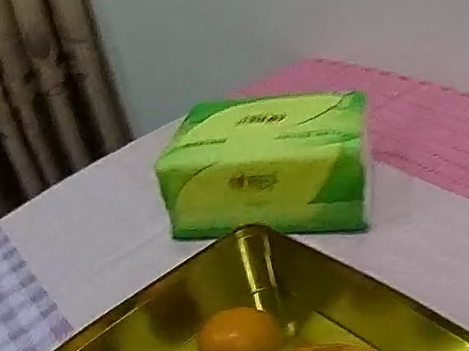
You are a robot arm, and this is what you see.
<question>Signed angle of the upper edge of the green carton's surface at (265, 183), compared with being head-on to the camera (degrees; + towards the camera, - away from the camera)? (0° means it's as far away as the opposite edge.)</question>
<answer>29</answer>
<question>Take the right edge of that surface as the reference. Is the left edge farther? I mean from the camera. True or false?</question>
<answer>true</answer>
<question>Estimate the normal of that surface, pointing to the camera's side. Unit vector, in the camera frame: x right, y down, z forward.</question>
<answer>x=-0.24, y=0.46, z=-0.86</answer>
